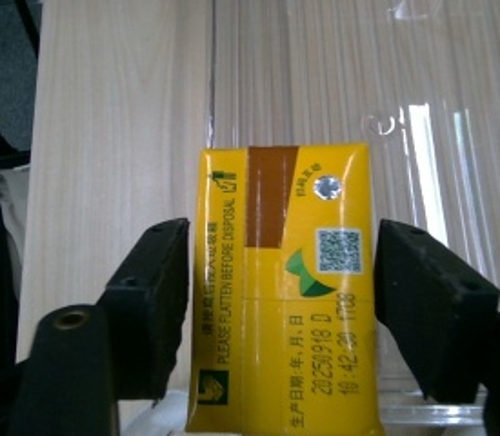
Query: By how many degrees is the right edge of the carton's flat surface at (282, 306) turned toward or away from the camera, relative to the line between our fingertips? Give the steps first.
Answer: Normal (right, down, forward): [-0.10, -0.24, -0.97]
Line between the fingertips: [1.00, 0.01, 0.02]
Result: Toward by 7°
